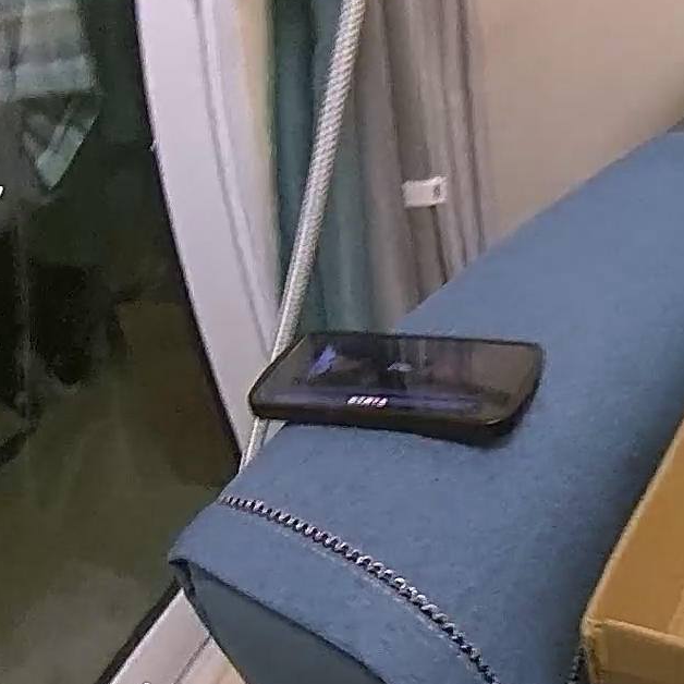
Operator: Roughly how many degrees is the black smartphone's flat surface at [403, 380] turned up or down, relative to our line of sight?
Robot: 57° up
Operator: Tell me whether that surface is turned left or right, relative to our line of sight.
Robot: left
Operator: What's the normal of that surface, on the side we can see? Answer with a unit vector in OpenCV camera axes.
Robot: x=-0.20, y=-0.85, z=-0.48
